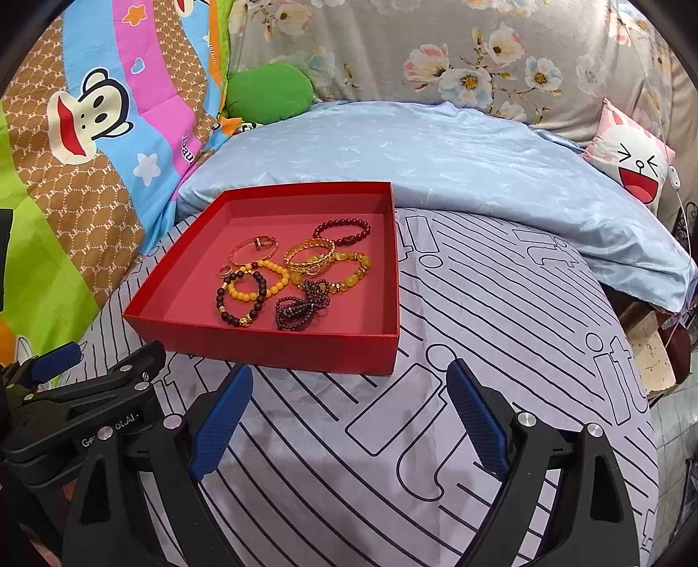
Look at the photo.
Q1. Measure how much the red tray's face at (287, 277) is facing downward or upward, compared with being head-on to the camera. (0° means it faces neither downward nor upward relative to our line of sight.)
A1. up by 49°

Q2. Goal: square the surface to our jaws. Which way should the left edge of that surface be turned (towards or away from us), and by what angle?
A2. turn it towards us by 3°

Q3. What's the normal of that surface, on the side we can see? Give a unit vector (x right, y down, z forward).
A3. x=-0.05, y=-0.72, z=-0.69

